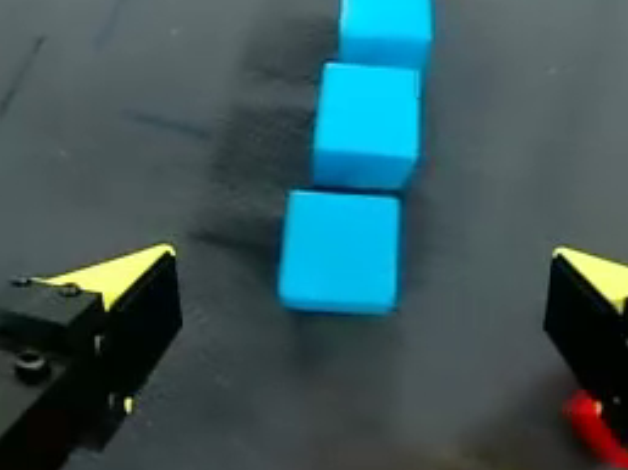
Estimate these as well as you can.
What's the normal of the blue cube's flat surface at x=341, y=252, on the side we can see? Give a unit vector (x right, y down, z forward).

[-0.02, -0.25, -0.97]

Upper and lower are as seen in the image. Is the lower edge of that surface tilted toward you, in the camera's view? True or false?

true

